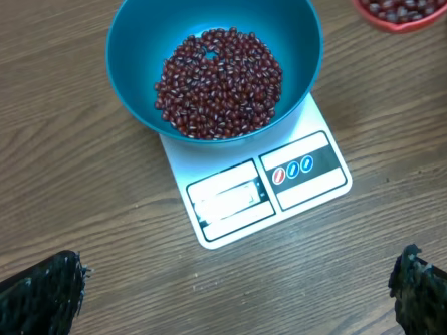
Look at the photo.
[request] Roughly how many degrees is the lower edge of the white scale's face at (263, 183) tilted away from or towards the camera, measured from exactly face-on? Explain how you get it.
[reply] Normal (right, down, forward): [-0.05, -0.14, -0.99]
Result: 6° towards the camera
